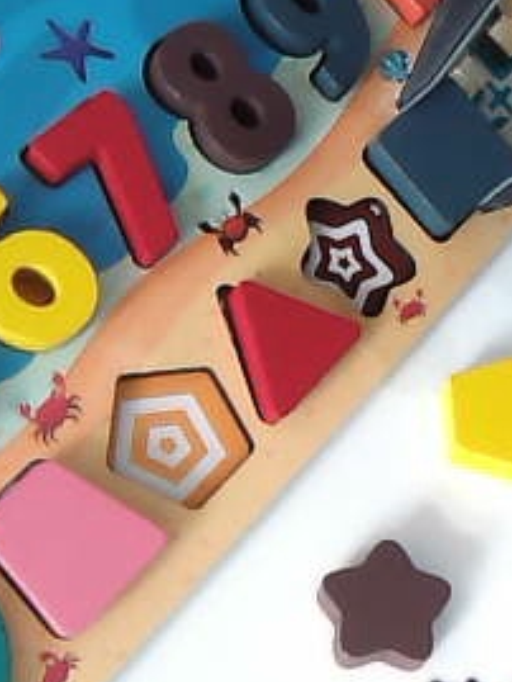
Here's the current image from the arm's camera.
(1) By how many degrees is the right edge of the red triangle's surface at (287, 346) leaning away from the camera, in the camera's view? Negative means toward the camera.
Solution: 22
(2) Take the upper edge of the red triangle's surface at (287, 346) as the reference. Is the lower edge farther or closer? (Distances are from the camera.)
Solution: closer
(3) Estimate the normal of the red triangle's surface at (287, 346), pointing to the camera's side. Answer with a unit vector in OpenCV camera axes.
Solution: x=0.34, y=-0.29, z=-0.89
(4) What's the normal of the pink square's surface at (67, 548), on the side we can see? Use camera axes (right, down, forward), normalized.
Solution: x=0.24, y=-0.26, z=-0.94
